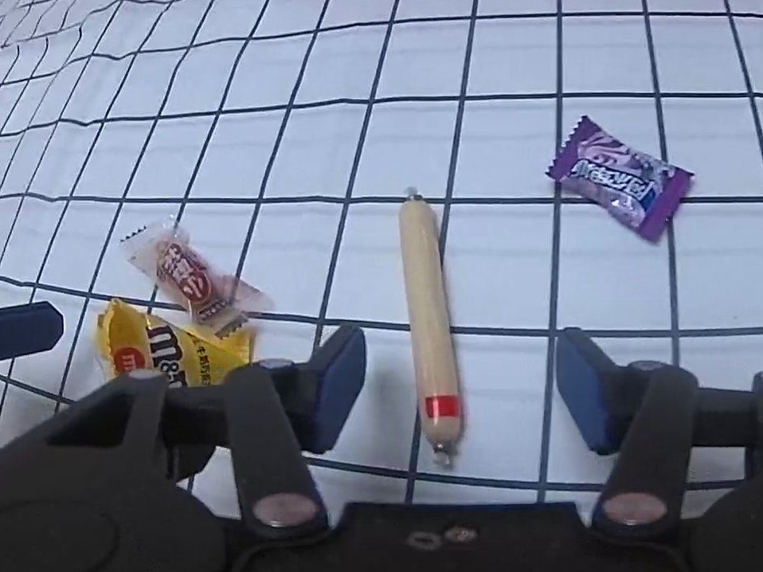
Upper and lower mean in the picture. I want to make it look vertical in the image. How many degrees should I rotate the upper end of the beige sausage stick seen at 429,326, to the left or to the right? turn it right by 7°
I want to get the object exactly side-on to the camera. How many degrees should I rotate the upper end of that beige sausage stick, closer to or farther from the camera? turn it closer to the camera by 21°
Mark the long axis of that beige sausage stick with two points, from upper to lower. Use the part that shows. 414,187 and 447,464
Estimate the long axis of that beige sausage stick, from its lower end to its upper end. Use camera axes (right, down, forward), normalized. [-0.07, -0.91, 0.42]
